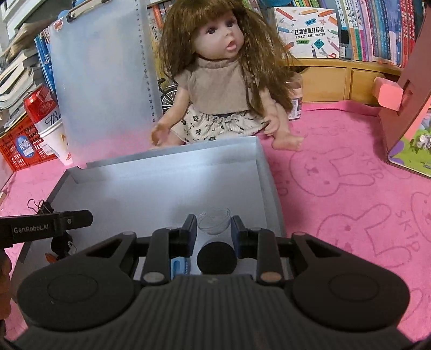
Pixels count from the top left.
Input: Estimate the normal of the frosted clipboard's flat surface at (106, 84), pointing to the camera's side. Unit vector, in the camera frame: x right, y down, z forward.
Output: [-0.09, 0.41, -0.91]
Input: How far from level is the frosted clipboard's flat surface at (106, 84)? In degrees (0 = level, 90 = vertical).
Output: 69°
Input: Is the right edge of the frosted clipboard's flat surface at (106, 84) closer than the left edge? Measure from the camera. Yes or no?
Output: yes
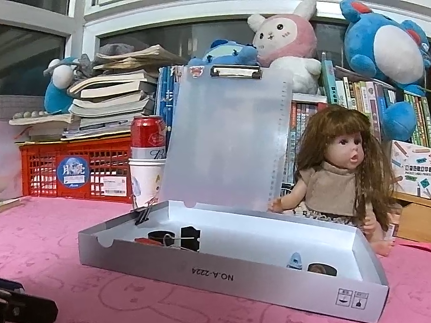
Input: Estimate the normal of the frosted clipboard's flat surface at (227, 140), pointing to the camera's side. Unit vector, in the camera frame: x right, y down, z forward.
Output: [-0.28, -0.29, -0.91]
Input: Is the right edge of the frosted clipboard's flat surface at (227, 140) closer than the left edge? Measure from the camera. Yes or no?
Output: yes
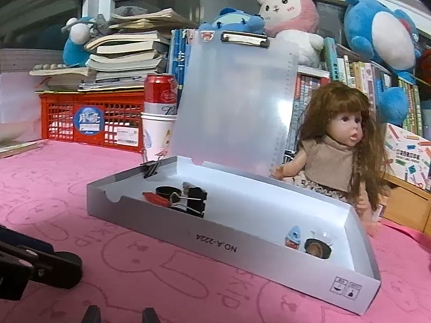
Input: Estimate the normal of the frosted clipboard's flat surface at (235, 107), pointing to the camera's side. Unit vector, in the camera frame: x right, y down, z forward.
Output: [-0.26, -0.19, -0.95]
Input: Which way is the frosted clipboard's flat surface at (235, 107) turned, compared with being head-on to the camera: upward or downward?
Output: upward
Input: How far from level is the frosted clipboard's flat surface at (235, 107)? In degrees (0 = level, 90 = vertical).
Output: 70°
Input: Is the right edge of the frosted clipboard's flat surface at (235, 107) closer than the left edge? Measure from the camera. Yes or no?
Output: yes
